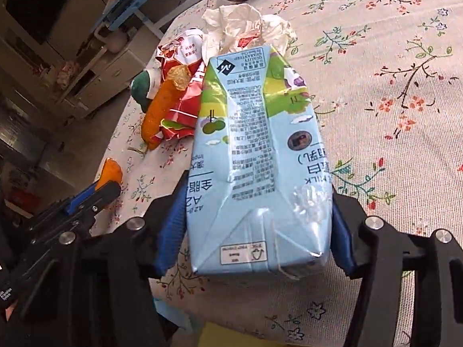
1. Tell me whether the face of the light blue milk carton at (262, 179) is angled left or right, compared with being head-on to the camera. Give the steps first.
Normal (right, down, forward): x=-0.32, y=-0.45, z=-0.84
Result: Left.
